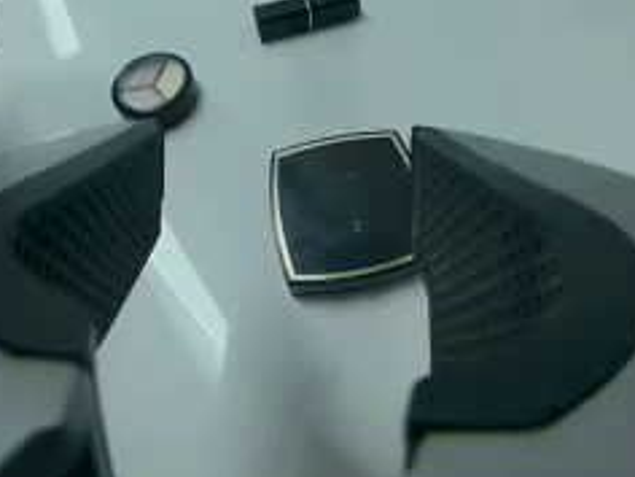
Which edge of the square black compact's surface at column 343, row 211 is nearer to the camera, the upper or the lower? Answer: The lower edge
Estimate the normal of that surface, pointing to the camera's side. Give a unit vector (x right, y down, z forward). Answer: (-0.04, -0.34, -0.94)
